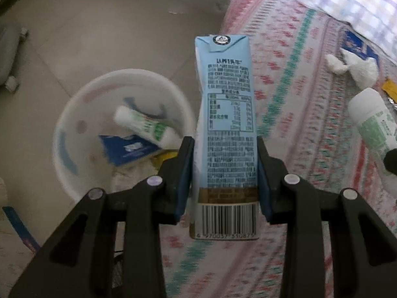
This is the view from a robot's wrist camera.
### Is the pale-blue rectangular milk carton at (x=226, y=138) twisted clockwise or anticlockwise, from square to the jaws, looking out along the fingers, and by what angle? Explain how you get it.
Ends: upper (x=225, y=35); lower (x=226, y=240)
Axis, lower to upper (right, down, forward): (0.03, -0.99, 0.12)
Fingers: (0.10, -0.52, 0.85)
Result: 0°

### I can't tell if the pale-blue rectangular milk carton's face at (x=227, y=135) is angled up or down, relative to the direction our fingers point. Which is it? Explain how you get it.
Normal (right, down, forward): (-0.02, -0.12, -0.99)
Fingers: (0.10, -0.52, 0.85)
Result: Up

